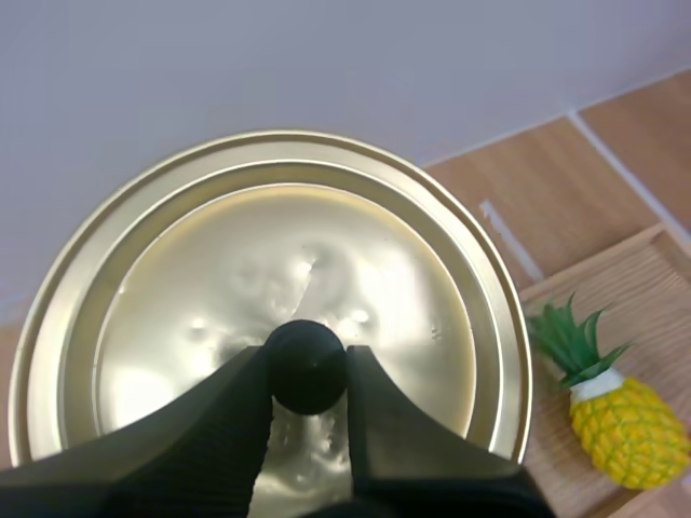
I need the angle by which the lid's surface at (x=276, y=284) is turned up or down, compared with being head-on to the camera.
7° up

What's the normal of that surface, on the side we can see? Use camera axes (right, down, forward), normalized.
(0.11, -0.18, -0.98)

